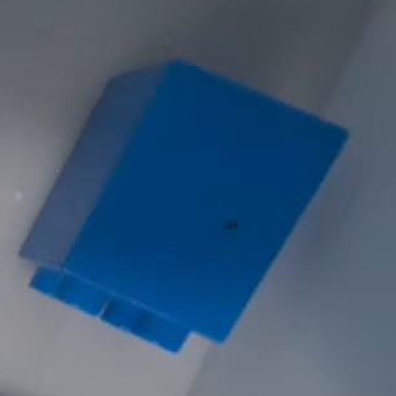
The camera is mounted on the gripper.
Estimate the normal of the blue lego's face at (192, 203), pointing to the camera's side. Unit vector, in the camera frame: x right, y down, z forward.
x=0.37, y=0.00, z=-0.93

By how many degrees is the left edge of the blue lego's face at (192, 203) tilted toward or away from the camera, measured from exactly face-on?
toward by 22 deg

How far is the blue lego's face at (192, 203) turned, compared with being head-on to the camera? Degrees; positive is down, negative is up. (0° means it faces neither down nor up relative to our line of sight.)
0

